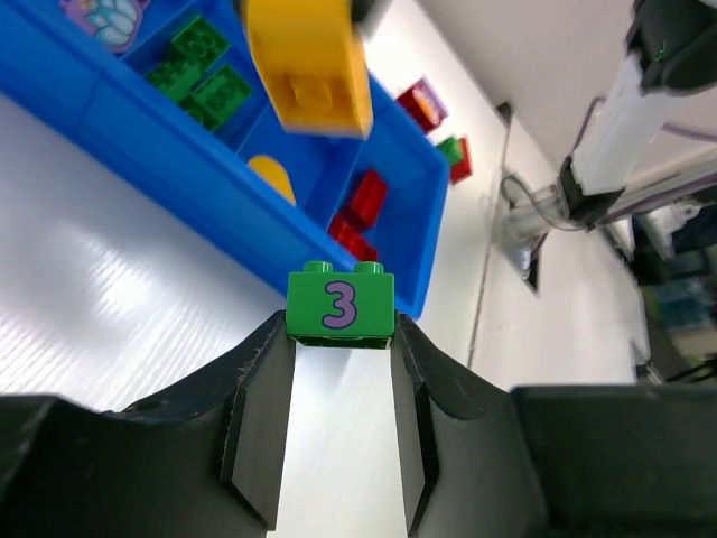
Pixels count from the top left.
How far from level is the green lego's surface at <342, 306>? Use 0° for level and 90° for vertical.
45°.
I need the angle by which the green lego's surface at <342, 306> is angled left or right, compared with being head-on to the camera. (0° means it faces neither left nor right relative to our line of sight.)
Left by 4°.
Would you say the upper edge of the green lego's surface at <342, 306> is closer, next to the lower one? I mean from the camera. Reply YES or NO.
NO
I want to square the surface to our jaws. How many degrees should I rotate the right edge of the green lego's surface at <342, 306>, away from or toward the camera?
Turn it away from the camera by 2°.
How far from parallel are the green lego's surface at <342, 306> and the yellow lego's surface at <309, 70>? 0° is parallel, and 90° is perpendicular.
57°.
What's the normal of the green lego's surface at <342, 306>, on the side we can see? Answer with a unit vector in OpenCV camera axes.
(-0.04, -0.28, -0.96)
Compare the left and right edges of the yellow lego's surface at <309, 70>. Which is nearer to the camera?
Right.
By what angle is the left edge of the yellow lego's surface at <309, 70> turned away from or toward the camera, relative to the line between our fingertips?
Away by 14°.
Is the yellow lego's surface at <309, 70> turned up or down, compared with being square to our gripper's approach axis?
Up.
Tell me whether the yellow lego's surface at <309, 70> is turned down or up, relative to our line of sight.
Down.
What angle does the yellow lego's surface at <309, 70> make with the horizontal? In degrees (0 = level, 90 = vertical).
82°.
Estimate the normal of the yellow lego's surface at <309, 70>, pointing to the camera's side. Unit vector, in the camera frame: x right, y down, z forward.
(-0.23, 0.63, -0.74)
